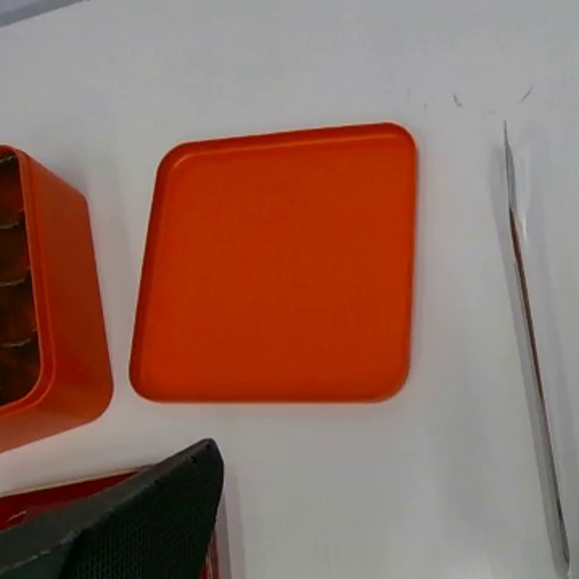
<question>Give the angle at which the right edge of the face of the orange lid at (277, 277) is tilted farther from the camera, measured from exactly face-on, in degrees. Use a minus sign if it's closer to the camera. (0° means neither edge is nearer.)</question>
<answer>-25</answer>
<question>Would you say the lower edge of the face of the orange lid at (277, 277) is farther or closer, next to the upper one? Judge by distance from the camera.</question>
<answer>closer</answer>
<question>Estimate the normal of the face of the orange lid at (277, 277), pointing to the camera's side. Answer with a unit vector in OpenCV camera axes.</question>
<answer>[-0.38, -0.35, -0.86]</answer>
